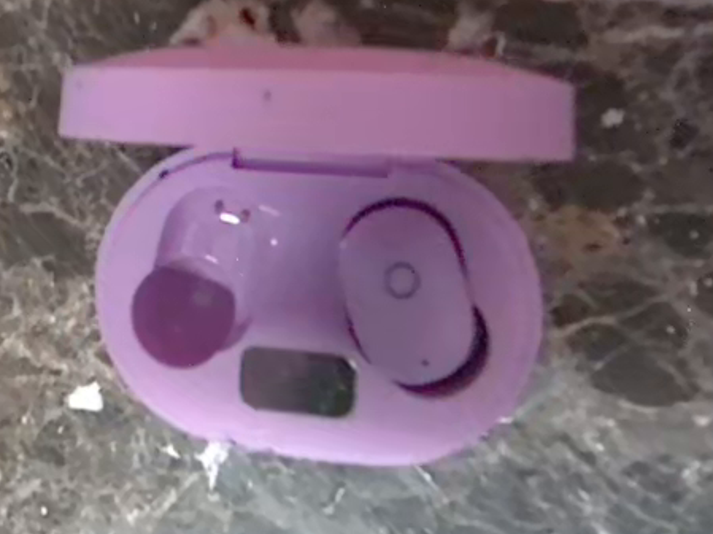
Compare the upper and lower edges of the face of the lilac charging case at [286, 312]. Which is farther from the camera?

Lower

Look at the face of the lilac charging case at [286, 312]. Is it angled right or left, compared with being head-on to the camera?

Left

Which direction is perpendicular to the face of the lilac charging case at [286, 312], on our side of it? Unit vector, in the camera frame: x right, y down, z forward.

(-0.08, 0.11, -0.99)

